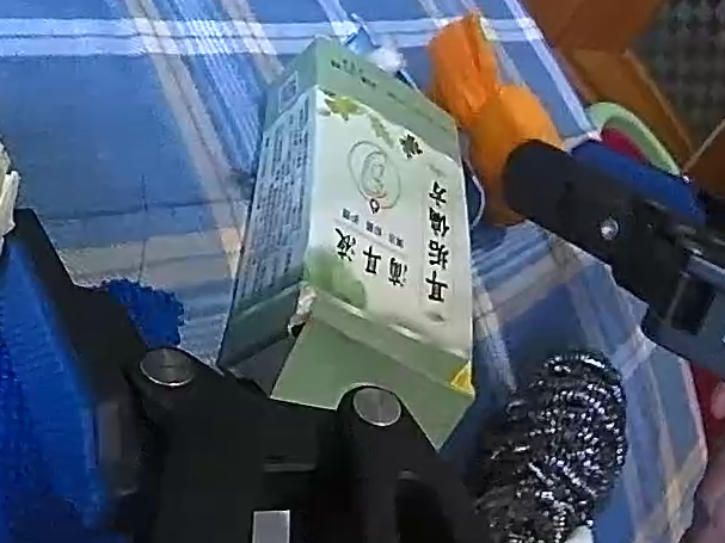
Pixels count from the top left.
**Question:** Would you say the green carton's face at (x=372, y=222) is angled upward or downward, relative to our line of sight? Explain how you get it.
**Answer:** Normal (right, down, forward): x=0.66, y=-0.37, z=-0.65
Result: upward

